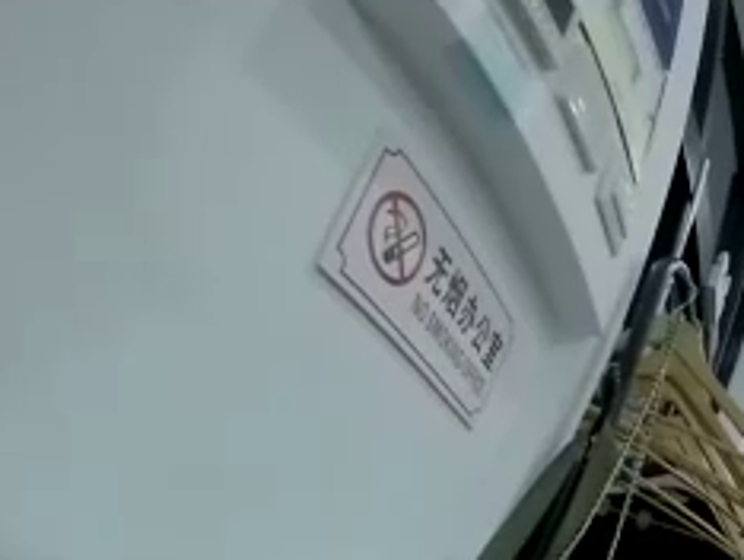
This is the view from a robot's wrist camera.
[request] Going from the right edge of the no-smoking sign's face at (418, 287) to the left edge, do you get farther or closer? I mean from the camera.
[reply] Closer
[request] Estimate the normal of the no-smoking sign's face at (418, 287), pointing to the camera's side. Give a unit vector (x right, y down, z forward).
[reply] [0.75, 0.01, -0.66]
